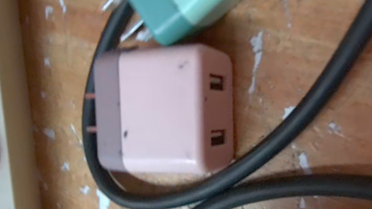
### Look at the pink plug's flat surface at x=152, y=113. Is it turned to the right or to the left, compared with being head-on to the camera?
To the left

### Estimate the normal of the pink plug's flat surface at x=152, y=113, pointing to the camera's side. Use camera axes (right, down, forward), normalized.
x=-0.54, y=-0.01, z=-0.84

